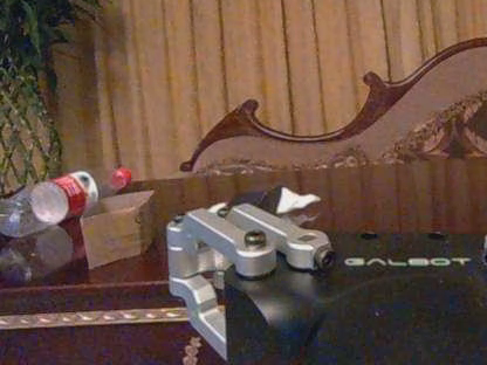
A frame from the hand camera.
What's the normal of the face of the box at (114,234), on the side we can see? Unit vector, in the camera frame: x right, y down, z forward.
(0.38, 0.27, -0.89)
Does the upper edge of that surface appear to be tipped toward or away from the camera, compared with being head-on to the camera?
Toward the camera
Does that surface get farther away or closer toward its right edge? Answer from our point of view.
Farther away
